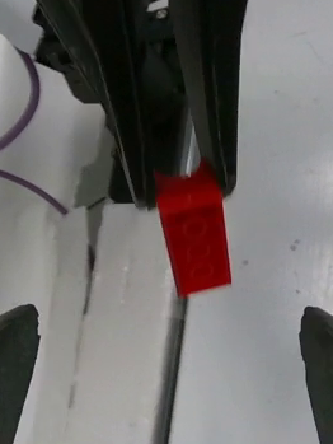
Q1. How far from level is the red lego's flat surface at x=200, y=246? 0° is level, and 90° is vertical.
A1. 70 deg

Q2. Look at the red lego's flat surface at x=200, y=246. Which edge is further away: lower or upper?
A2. lower

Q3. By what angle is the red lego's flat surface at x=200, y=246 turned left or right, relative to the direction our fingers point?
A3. 11 deg right

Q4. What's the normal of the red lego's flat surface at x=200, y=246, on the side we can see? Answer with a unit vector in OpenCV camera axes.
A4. (0.15, 0.62, -0.77)

